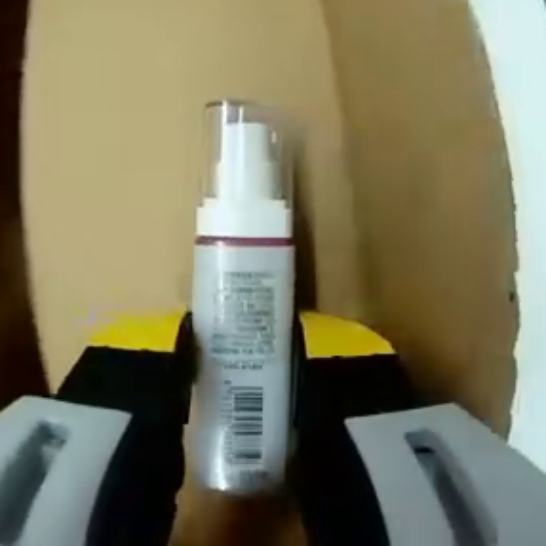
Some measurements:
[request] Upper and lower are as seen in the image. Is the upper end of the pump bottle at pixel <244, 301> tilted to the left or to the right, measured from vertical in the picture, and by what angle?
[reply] Right by 1 degree.
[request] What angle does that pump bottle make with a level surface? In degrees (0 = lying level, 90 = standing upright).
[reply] 15 degrees.
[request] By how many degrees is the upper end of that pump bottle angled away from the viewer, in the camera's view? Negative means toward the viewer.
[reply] 2
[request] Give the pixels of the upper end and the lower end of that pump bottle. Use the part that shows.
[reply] <247, 101> and <239, 495>
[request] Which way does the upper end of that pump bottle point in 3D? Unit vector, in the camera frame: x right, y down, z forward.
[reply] [0.00, -1.00, 0.10]
